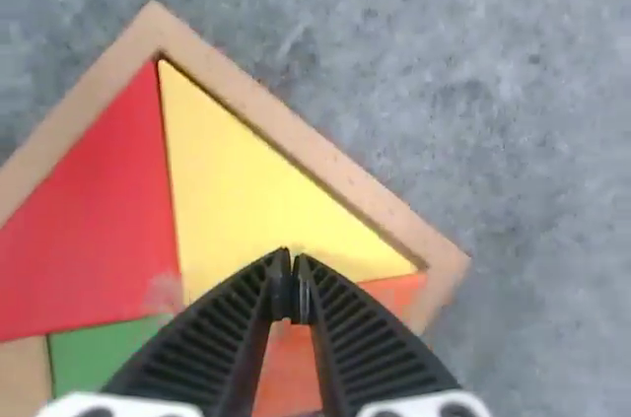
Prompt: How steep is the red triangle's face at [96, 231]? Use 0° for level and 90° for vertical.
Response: 2 degrees

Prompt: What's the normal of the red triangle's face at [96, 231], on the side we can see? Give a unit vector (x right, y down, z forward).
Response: [0.17, -0.01, -0.99]

